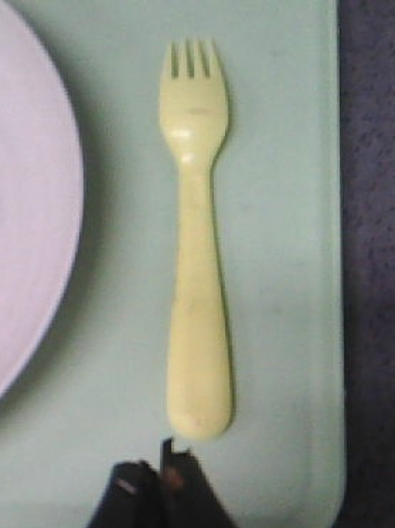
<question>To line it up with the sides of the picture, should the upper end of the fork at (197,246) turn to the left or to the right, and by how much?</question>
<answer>turn it 2 degrees right</answer>
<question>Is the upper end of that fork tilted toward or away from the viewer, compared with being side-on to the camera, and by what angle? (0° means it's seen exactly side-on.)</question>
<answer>22 degrees away</answer>
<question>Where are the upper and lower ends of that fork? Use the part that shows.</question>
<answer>(190,41) and (204,438)</answer>
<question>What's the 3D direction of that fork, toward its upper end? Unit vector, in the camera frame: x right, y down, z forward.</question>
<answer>(-0.04, -0.94, 0.33)</answer>
